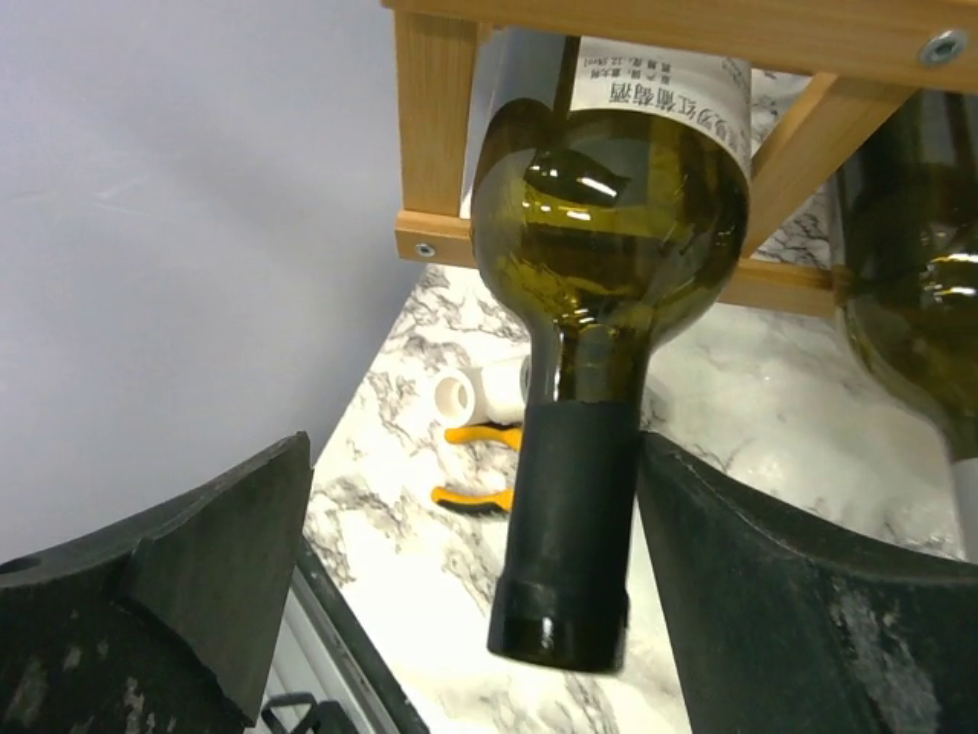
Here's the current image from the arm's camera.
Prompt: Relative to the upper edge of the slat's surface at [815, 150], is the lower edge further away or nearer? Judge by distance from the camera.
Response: further away

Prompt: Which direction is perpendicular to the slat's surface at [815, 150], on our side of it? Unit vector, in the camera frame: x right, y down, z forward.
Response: (-0.17, 0.92, -0.34)

